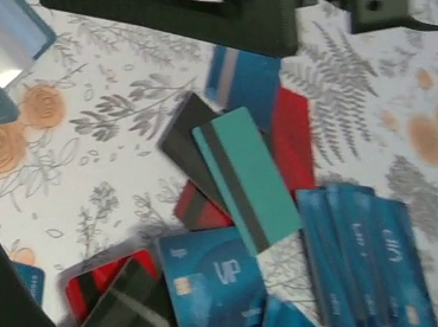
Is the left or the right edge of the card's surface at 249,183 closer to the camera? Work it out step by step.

Normal (right, down, forward): x=0.71, y=-0.14, z=-0.69
Result: left

